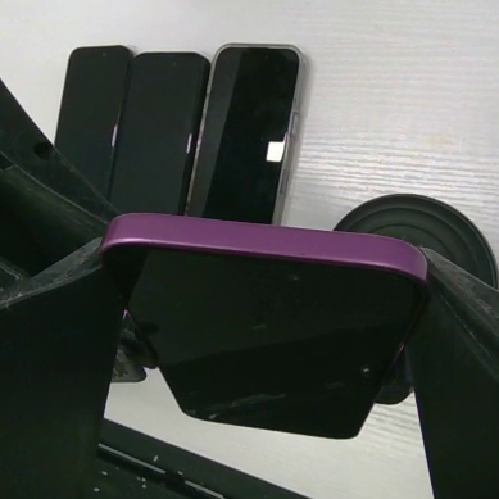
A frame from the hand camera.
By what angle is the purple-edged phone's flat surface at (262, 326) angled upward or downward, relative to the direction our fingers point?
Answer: down by 1°
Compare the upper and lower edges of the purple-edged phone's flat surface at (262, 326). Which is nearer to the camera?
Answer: upper
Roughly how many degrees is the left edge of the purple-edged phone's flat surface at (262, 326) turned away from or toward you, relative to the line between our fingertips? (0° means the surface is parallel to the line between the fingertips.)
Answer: away by 6°
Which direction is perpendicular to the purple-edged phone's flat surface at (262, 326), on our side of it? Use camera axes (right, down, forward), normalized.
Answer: (-0.13, 0.83, -0.54)
